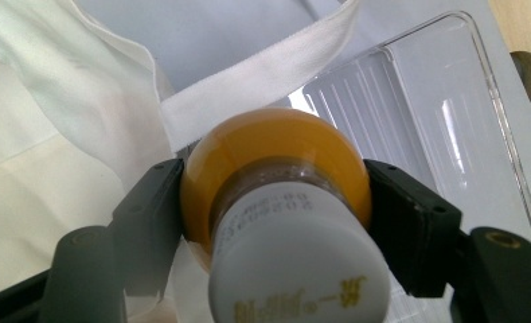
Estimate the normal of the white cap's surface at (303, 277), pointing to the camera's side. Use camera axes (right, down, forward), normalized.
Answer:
x=0.09, y=0.10, z=-0.99
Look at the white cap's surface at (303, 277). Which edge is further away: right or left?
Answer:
The right edge.
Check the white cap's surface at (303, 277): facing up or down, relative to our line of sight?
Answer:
Down.
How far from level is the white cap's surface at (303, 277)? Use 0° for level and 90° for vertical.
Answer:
4 degrees.
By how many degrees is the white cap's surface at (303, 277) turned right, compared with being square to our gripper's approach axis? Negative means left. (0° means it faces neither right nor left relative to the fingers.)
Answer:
1
